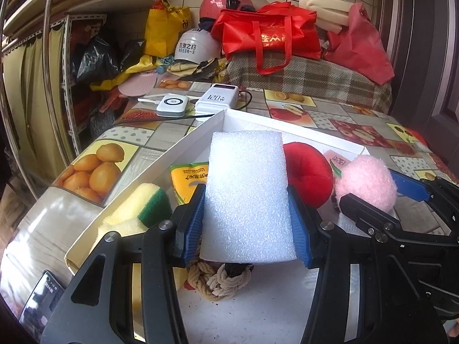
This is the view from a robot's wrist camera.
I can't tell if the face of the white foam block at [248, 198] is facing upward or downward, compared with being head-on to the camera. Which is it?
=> up
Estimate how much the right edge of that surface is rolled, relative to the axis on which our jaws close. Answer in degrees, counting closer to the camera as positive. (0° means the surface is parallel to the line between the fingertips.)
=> 0
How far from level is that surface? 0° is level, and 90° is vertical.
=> 24 degrees
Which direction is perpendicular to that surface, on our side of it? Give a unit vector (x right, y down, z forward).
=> x=-0.05, y=-0.43, z=-0.90
